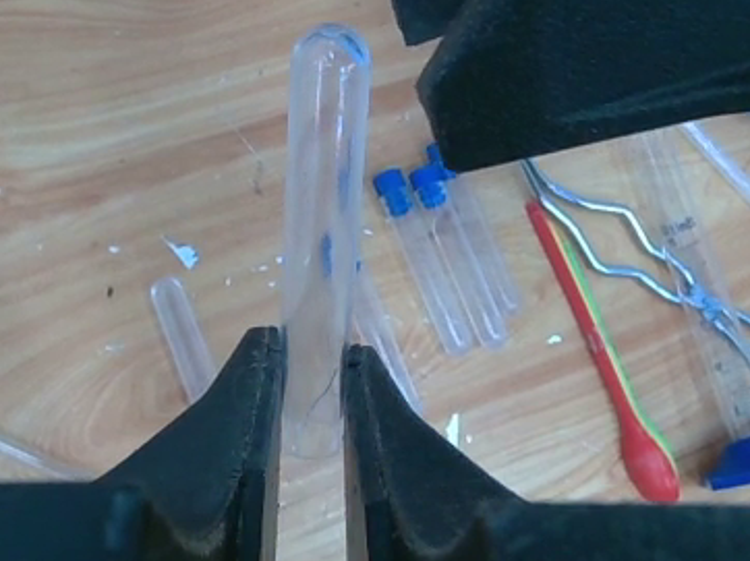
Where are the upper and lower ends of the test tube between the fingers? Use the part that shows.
(x=336, y=25) and (x=313, y=457)

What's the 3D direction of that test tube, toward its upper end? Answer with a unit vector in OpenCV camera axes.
(0.08, -0.91, -0.42)

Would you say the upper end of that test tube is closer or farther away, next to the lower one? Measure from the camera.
Closer.

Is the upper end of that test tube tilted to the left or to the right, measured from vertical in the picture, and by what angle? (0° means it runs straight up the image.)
3 degrees right.

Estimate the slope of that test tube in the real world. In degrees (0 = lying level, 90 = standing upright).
37 degrees.

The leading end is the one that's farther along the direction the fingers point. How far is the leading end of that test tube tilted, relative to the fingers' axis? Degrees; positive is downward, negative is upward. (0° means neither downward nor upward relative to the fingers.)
-63

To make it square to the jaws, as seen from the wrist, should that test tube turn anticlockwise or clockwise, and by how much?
Turn it 2 degrees anticlockwise.

